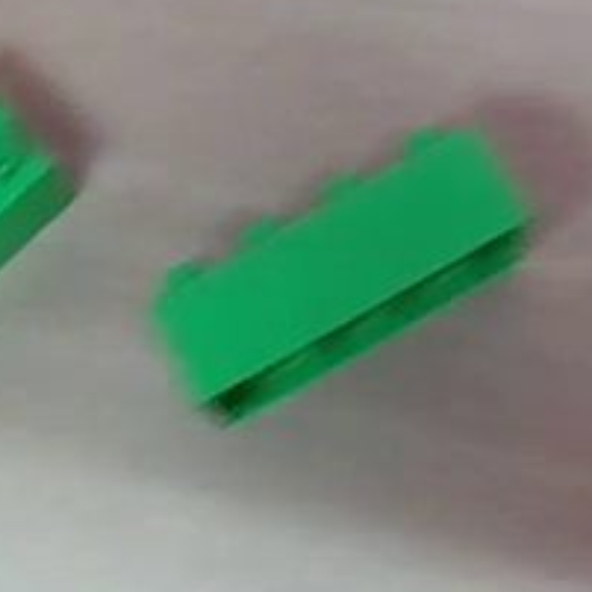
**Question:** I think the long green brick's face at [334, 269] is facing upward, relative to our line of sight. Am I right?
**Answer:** Yes.

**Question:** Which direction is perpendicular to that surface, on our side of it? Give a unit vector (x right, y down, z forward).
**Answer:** (-0.11, -0.22, -0.97)

